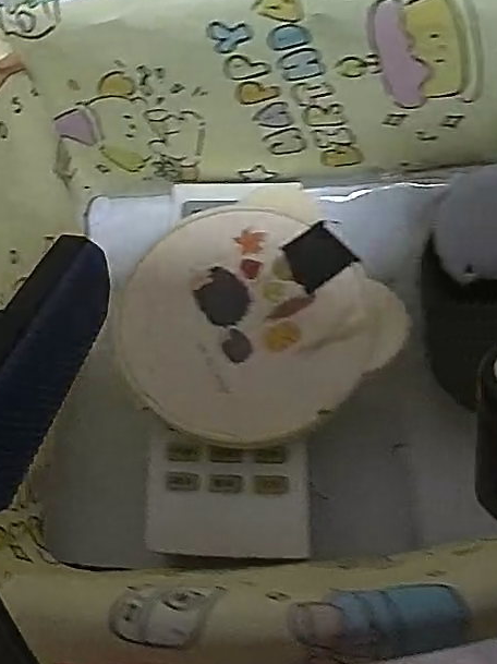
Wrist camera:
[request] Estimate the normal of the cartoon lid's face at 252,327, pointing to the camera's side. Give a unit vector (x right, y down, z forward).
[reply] x=-0.08, y=-0.37, z=-0.93
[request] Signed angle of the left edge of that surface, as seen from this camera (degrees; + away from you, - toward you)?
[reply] 5
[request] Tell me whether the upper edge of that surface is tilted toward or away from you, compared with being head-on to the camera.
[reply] away from me
